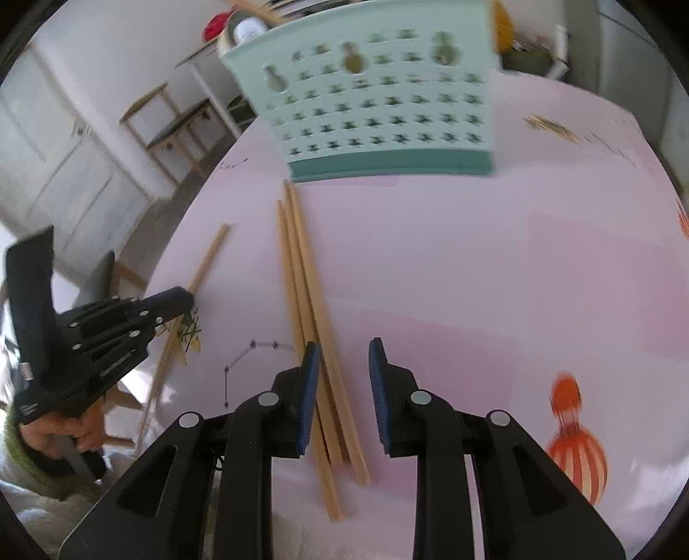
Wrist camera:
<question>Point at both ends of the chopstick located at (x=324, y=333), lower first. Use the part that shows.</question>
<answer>(x=364, y=484) and (x=291, y=179)</answer>
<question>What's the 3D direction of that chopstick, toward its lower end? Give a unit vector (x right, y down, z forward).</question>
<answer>(0.25, 0.79, -0.56)</answer>
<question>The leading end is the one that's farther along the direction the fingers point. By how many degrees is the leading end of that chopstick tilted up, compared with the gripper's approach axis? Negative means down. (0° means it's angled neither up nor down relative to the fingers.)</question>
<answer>41</answer>
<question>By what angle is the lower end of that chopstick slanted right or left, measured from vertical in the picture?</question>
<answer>13° right</answer>
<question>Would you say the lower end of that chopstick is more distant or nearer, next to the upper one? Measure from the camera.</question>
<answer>nearer</answer>
